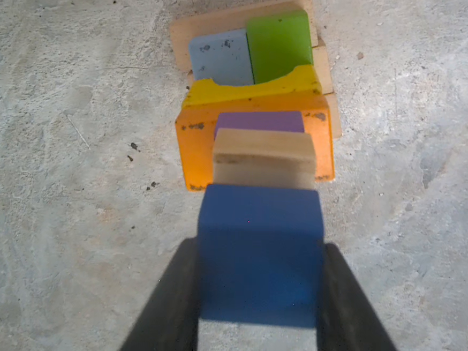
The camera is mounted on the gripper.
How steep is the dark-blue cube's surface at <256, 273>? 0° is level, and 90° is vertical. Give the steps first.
Normal (right, down, forward): x=-0.08, y=0.46, z=-0.89
Up: x=-0.09, y=0.54, z=-0.84
Result: 5°

